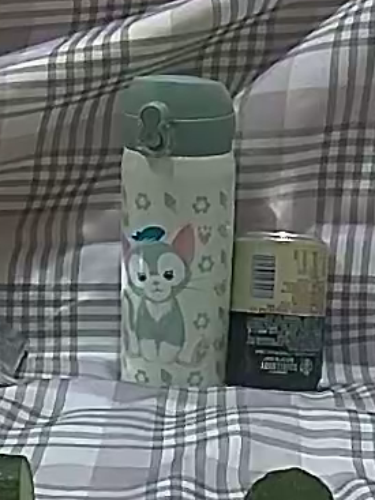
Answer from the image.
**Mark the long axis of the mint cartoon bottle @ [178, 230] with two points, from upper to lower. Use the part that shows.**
[184, 75] and [171, 386]

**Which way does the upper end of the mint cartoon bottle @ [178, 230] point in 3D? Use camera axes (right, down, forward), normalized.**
(0.05, -0.96, -0.26)

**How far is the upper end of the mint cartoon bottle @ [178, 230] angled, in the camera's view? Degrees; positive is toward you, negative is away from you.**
15

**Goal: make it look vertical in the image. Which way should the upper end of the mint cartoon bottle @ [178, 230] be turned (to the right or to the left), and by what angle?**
turn it left by 2 degrees

